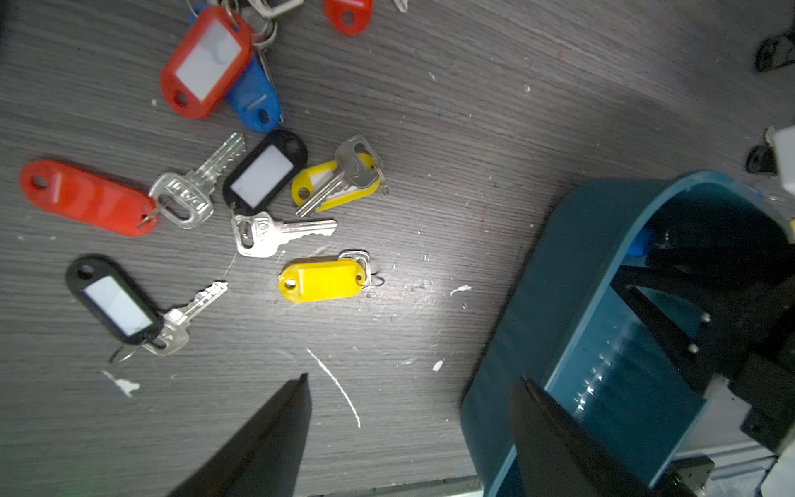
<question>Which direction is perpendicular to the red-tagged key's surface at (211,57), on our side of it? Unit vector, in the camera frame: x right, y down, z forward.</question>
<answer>x=0.05, y=0.38, z=-0.92</answer>
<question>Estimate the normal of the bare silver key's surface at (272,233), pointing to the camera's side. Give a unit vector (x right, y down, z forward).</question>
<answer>x=0.28, y=0.33, z=-0.90</answer>
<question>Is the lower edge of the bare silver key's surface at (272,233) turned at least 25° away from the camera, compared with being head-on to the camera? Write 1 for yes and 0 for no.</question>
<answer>0</answer>
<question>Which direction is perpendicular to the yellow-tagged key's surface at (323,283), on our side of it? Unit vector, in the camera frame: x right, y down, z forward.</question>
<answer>x=0.24, y=0.31, z=-0.92</answer>
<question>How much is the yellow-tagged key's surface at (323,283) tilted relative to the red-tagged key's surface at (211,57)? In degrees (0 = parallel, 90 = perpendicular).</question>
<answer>11°</answer>
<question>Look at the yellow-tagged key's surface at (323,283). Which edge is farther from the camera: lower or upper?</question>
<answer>lower</answer>
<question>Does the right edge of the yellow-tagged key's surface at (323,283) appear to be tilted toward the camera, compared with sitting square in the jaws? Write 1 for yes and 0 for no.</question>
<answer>0</answer>
